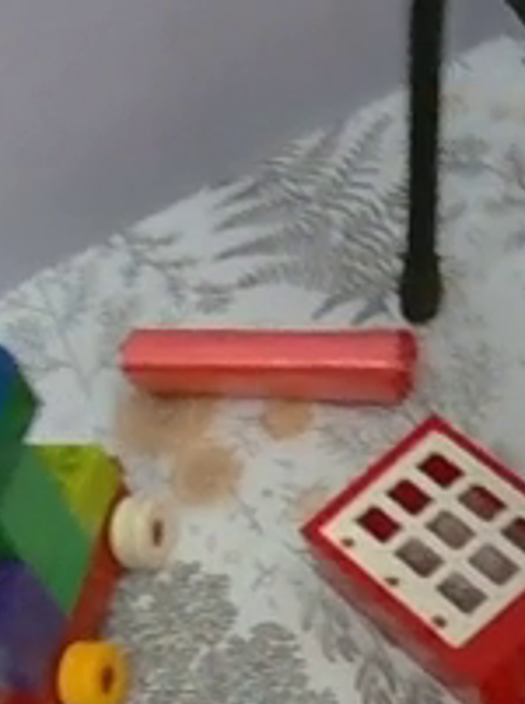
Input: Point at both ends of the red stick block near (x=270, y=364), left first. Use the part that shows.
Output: (x=124, y=364) and (x=415, y=365)
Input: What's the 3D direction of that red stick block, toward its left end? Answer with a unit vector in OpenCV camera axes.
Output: [-0.91, 0.00, 0.41]
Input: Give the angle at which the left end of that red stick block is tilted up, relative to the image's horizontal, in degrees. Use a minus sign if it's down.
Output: 0
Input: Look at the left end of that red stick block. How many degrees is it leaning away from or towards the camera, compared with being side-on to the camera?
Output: 24° away
